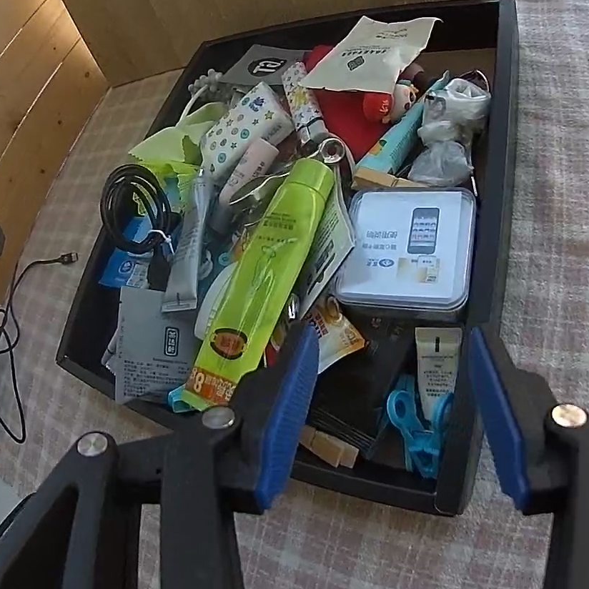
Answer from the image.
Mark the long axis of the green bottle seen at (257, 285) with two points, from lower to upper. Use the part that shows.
(203, 412) and (318, 160)
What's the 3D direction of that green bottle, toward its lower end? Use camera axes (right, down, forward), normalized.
[-0.40, 0.90, -0.18]
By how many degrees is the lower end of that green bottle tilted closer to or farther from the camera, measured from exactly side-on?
Closer to the camera by 10°
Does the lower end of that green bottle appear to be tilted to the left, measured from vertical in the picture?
Yes
